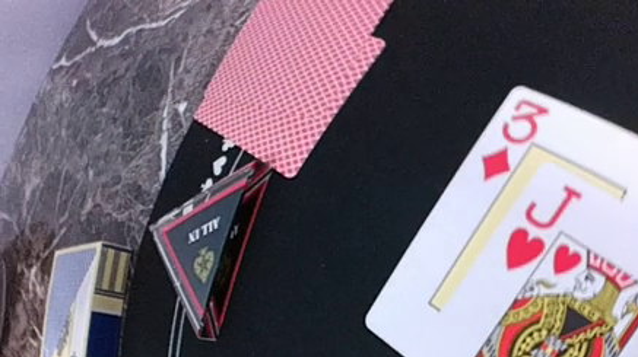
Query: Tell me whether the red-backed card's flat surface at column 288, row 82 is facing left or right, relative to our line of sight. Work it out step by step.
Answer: Normal (right, down, forward): [-0.60, -0.37, -0.71]
Result: left
